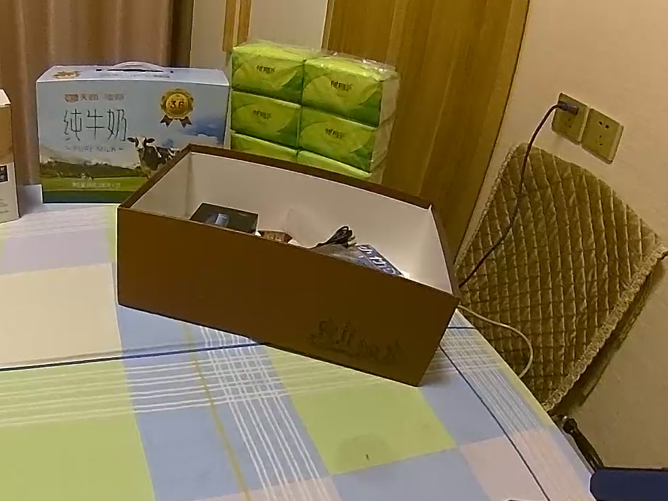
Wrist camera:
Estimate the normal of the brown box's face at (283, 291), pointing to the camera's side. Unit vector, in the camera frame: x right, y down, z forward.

(-0.08, 0.44, -0.89)

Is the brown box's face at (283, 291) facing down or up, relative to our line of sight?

Down.

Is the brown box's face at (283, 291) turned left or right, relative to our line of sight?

Left.

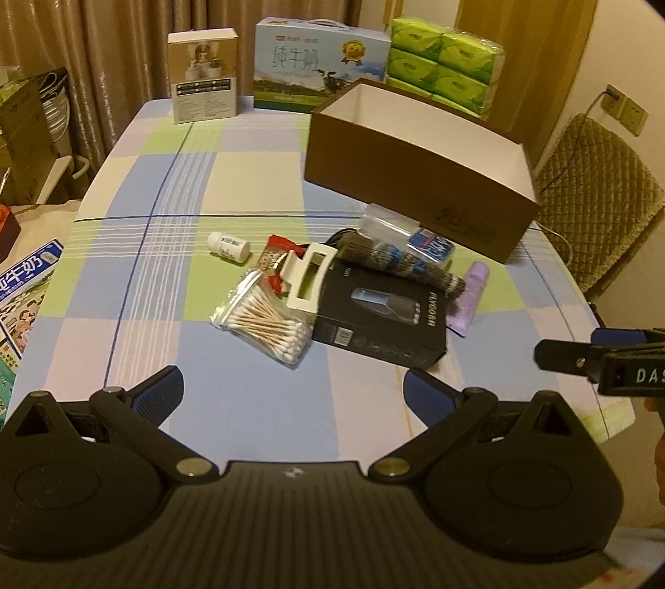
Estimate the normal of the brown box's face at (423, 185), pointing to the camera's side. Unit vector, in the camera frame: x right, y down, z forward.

(-0.39, 0.70, -0.60)

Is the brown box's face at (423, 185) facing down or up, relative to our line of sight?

Down.

